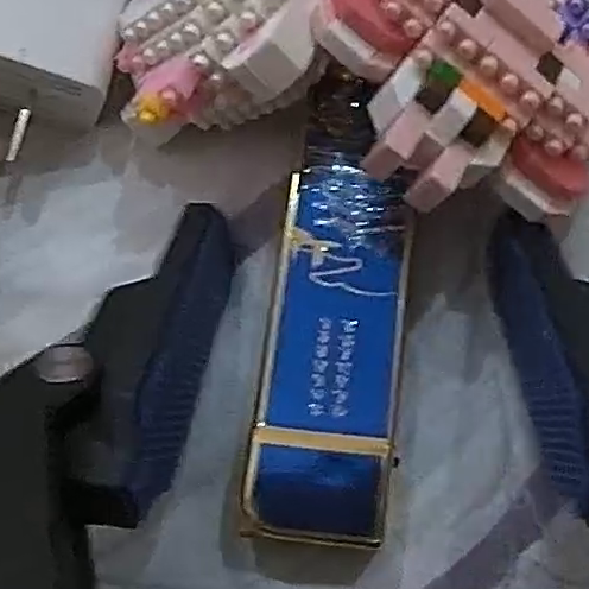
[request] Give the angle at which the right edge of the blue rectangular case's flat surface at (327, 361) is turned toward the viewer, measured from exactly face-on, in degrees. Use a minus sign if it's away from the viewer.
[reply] -2
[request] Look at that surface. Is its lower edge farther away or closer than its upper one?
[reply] closer
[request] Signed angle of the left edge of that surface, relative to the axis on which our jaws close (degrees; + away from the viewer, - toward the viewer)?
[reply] -4
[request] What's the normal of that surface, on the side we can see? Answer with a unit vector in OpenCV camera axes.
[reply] x=-0.01, y=-0.29, z=-0.96
